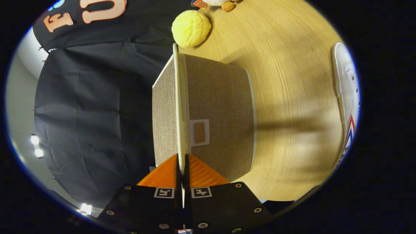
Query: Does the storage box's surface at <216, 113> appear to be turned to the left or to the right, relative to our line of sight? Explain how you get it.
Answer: Normal (right, down, forward): (0.65, -0.03, -0.76)
Result: Right.
